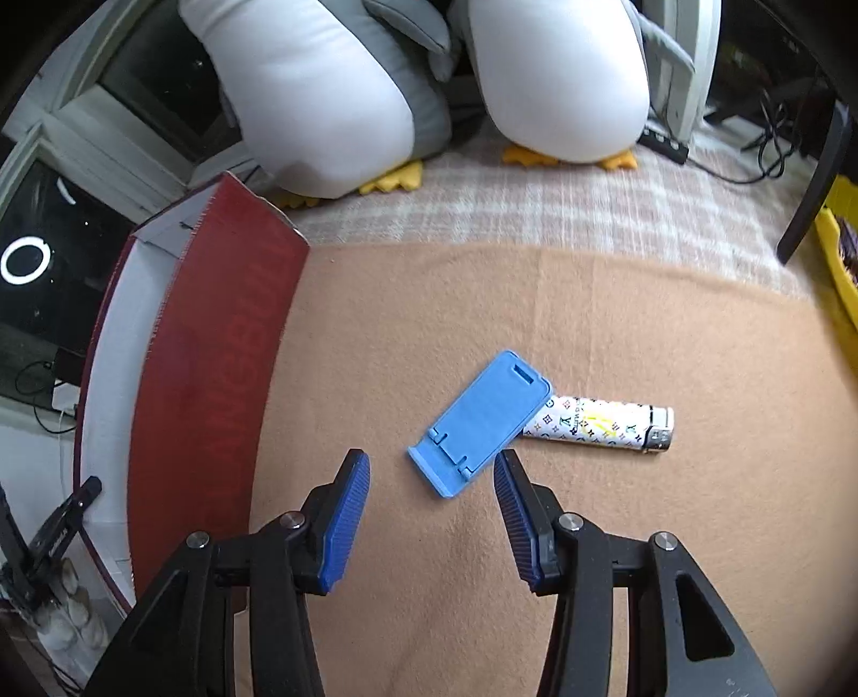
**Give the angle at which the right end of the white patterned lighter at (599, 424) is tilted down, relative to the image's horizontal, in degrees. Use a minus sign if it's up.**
8

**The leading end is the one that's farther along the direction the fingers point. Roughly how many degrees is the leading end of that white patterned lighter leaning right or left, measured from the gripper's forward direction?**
Left by 69 degrees.

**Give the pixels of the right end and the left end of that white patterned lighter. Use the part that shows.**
(673, 434) and (524, 414)

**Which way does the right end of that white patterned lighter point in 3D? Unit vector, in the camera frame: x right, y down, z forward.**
(0.93, 0.10, -0.34)

